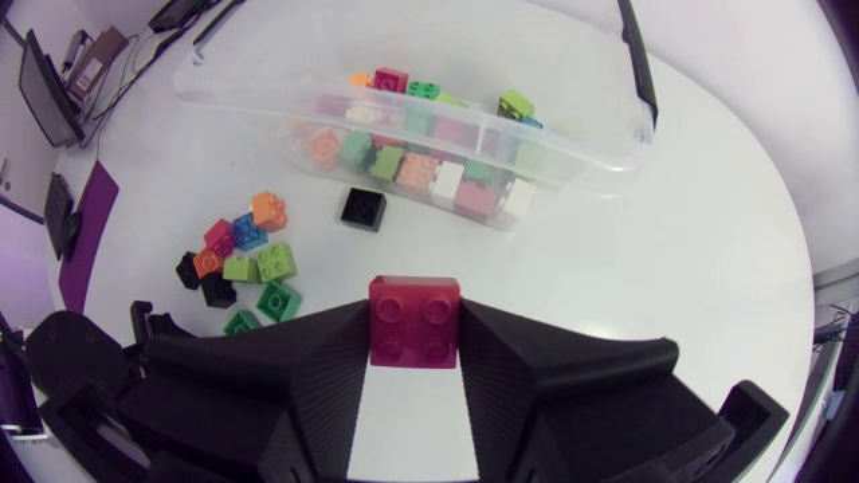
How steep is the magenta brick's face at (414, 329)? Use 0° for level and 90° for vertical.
18 degrees
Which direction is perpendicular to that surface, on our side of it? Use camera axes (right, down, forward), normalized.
(0.02, 0.06, -1.00)
